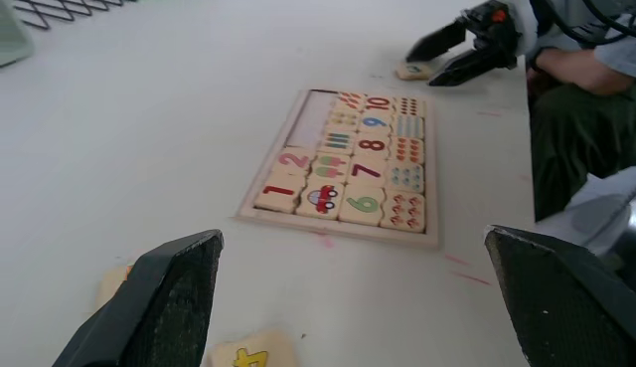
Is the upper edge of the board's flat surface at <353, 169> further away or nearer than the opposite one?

further away

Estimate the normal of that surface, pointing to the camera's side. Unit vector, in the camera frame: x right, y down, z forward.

[0.03, -0.78, -0.63]

